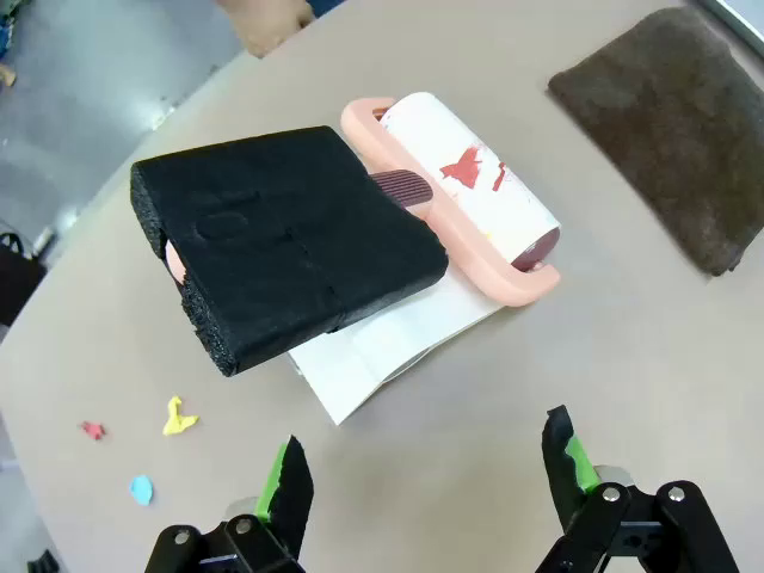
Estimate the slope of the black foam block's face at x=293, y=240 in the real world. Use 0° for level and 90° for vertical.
43°
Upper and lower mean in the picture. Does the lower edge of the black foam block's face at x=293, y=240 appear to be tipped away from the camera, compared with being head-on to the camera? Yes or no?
no
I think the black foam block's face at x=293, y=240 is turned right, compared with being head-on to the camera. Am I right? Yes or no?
yes
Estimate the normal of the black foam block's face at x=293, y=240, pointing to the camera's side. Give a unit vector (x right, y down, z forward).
x=0.40, y=-0.55, z=-0.73
